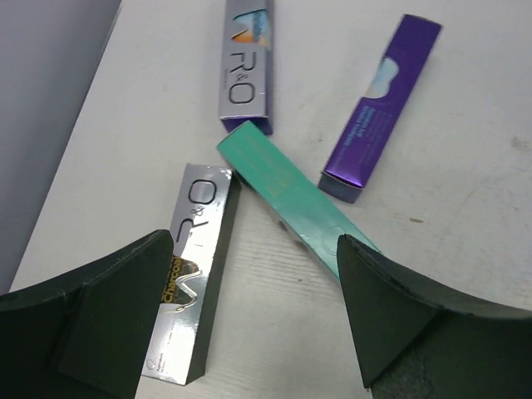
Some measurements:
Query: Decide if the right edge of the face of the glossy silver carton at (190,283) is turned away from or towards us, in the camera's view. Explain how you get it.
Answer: Normal (right, down, forward): [-0.11, -0.27, -0.96]
Result: Towards.
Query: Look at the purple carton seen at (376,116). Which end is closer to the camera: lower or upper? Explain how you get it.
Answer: Ends: lower (336,197); upper (423,18)
Axis, upper to lower (right, down, forward): [-0.46, 0.86, -0.20]
Result: Lower.
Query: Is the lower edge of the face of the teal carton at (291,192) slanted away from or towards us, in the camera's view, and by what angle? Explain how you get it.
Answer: Normal (right, down, forward): [-0.14, -0.27, -0.95]
Result: Towards by 17 deg.
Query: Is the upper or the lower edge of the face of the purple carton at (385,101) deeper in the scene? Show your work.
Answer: Normal (right, down, forward): [-0.10, -0.27, -0.96]
Result: Upper.
